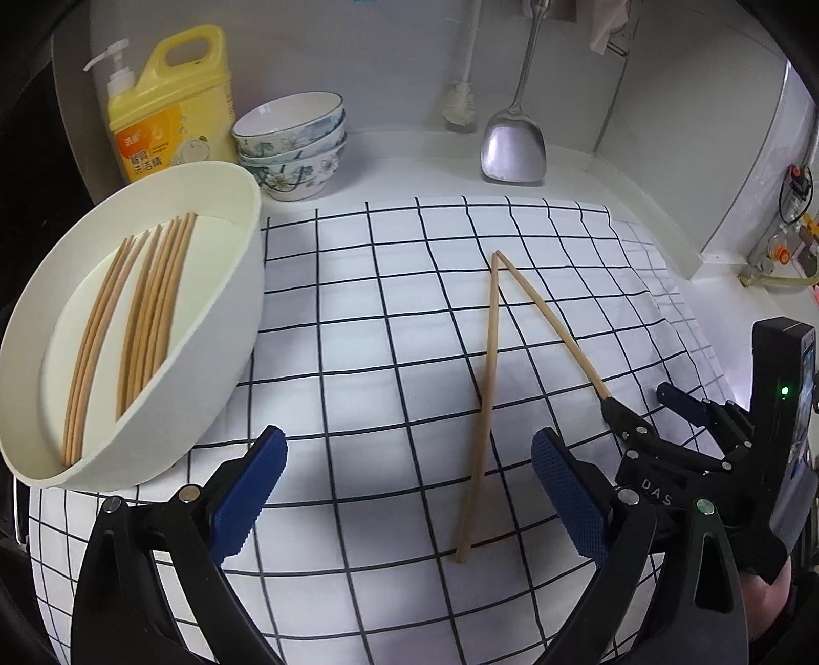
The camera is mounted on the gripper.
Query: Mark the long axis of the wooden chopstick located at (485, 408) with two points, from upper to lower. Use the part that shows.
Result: (496, 252) and (459, 562)
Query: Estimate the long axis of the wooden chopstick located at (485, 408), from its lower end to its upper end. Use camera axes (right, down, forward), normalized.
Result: (0.21, -0.80, 0.57)
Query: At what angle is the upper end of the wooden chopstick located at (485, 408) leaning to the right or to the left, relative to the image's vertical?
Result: To the right by 7°
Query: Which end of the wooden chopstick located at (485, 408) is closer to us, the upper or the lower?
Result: The lower end
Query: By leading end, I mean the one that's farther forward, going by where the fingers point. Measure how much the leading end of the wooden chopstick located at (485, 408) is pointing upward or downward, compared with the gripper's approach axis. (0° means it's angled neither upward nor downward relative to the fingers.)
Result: Upward by 41°
